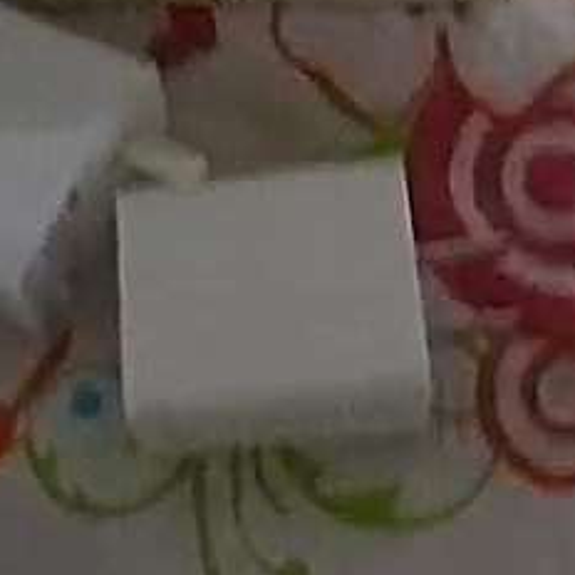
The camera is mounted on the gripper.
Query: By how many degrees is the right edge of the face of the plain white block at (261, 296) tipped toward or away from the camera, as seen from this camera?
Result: 6 degrees toward
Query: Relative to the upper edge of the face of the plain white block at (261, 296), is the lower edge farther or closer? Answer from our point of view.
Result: closer
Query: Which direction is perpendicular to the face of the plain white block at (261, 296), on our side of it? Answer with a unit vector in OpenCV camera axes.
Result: [-0.08, -0.34, -0.94]
